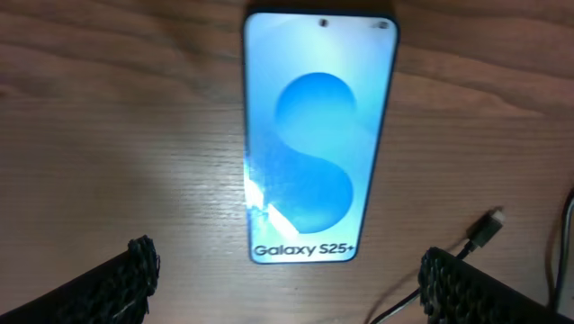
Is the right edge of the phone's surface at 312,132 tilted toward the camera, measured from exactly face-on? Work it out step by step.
Normal (right, down, forward): x=0.08, y=0.46, z=-0.89
Result: No.
